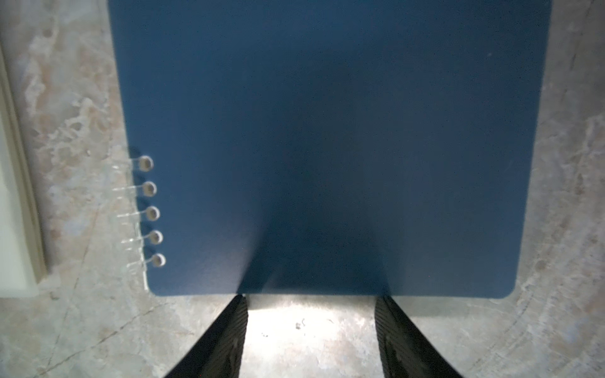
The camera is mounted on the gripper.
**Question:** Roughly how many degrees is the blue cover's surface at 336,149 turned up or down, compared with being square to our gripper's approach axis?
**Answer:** 17° up.

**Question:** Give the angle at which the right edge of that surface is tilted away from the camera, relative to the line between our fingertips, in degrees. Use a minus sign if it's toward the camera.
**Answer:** -2

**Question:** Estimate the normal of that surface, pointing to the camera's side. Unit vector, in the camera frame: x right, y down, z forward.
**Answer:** x=-0.05, y=0.17, z=-0.98

